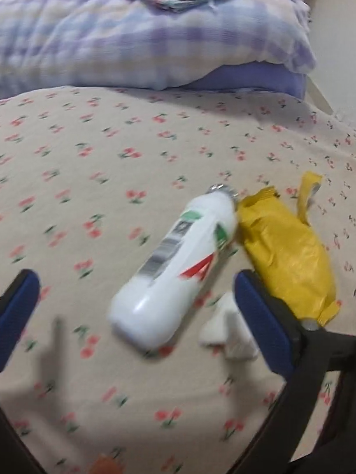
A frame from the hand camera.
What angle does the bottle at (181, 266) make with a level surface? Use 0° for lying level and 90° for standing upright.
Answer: 1 deg
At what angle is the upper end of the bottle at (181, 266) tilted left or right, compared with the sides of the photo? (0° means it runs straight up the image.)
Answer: right by 33 deg
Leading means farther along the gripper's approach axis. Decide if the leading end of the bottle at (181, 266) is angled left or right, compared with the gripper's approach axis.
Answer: right
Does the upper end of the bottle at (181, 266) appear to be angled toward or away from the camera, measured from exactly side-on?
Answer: away
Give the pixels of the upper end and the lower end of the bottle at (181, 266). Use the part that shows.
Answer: (229, 186) and (127, 343)
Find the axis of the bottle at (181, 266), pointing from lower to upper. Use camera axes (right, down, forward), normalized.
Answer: (0.48, -0.70, 0.53)
